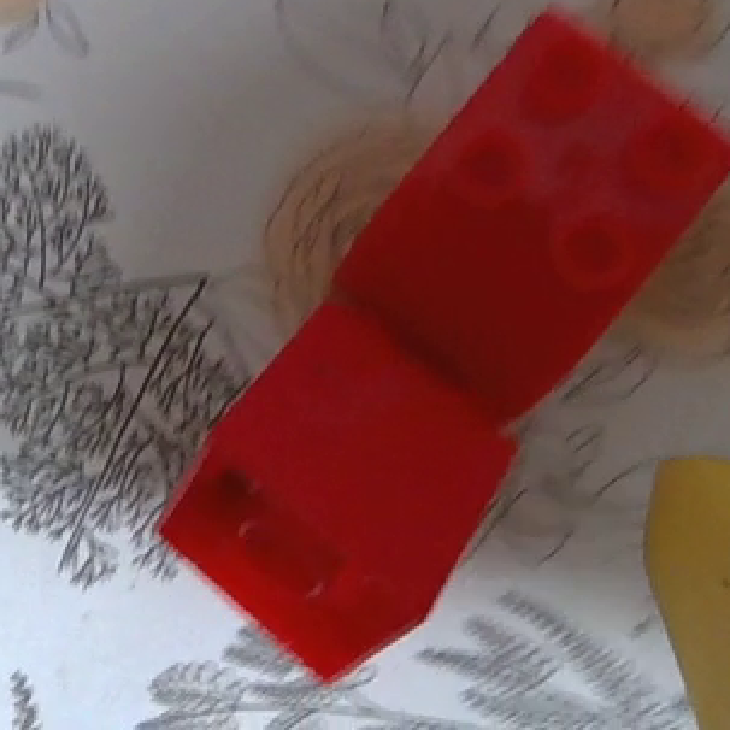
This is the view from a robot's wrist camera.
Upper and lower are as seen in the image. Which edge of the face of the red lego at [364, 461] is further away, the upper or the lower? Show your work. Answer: Normal (right, down, forward): x=0.25, y=-0.38, z=-0.89
Result: Upper.
